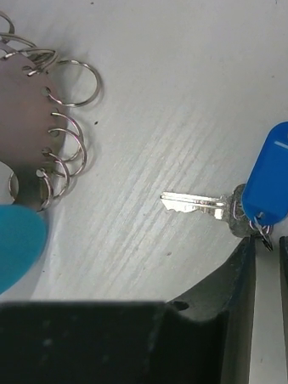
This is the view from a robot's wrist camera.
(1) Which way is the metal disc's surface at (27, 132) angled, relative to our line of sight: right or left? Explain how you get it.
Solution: Normal (right, down, forward): x=0.64, y=0.20, z=-0.75
Result: Right
